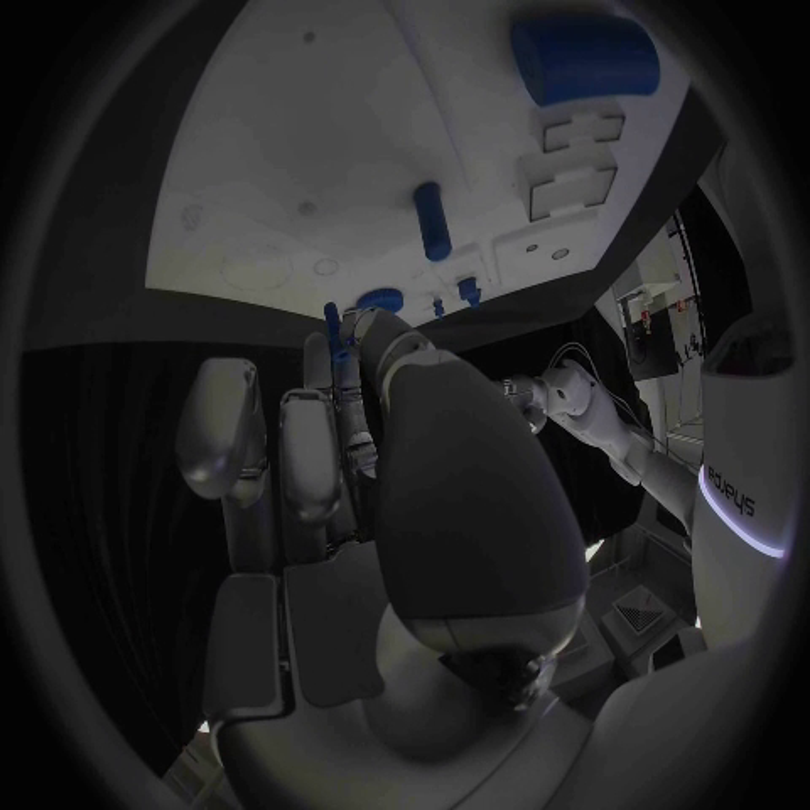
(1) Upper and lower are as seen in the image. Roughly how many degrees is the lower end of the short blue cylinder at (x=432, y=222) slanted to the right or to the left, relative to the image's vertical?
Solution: To the right by 12°
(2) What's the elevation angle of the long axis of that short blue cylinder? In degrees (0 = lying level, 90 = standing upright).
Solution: 87°
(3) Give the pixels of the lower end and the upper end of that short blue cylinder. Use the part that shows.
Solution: (x=440, y=260) and (x=424, y=183)
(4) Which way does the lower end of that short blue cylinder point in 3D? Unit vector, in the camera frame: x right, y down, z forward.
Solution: x=0.18, y=0.98, z=0.09
